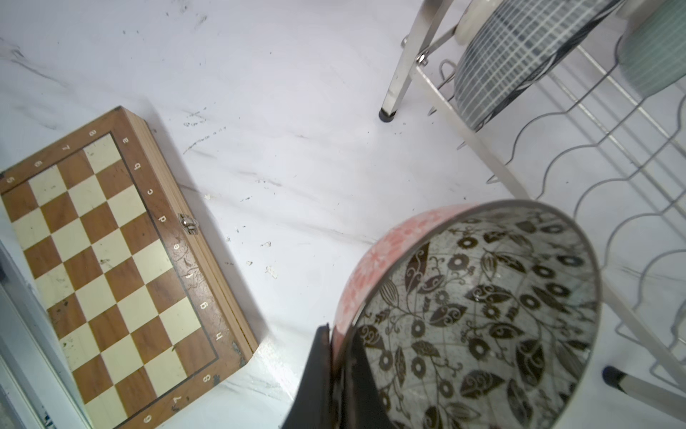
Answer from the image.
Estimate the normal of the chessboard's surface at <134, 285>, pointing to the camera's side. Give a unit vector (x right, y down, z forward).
(0.04, -0.11, -0.99)
